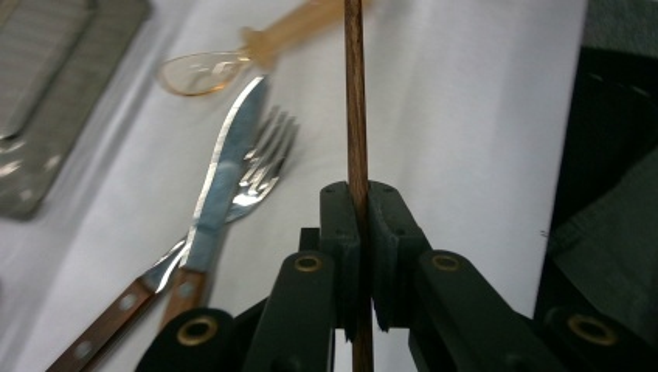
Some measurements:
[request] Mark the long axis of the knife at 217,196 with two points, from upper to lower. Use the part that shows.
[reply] 254,74 and 177,328
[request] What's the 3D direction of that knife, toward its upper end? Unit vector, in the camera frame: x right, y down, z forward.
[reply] (0.19, -0.94, 0.30)
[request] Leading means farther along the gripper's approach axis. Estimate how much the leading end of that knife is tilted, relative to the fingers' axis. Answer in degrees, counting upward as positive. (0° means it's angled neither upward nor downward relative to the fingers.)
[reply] 54
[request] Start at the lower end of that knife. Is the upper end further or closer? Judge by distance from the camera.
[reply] further
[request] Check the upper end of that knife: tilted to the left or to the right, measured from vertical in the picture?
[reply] right
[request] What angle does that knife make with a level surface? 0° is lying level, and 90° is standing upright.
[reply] 3 deg
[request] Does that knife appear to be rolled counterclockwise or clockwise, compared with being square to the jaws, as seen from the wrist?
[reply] CW
